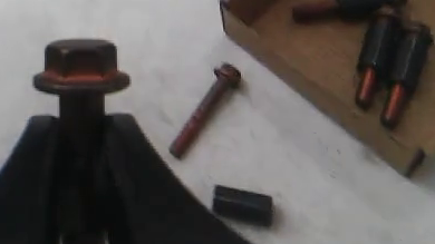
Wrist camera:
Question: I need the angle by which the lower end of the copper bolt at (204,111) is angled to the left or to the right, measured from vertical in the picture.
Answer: to the left by 34 degrees

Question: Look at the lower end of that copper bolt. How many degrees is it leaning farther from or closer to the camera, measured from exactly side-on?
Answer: closer to the camera by 14 degrees

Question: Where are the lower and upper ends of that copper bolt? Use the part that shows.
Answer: (173,156) and (234,66)

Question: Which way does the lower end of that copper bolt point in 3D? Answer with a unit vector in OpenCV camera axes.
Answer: [-0.54, 0.81, -0.23]

